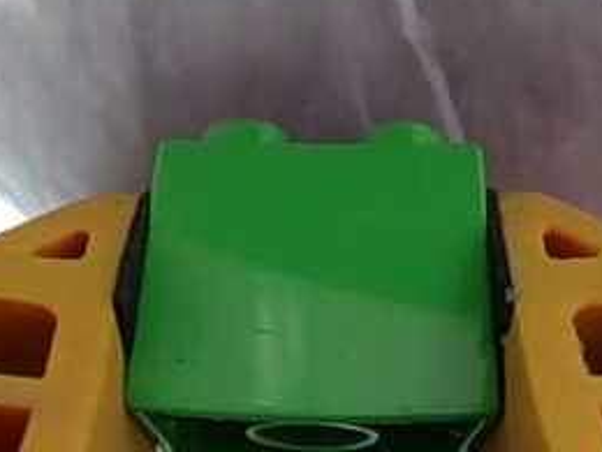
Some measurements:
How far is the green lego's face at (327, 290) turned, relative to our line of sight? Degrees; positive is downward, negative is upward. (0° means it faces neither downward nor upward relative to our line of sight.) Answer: -19
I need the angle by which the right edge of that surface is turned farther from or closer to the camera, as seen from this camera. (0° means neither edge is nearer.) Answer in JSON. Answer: {"direction": "closer", "degrees": 1}
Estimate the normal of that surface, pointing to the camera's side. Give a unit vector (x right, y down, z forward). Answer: [-0.03, -0.40, -0.92]
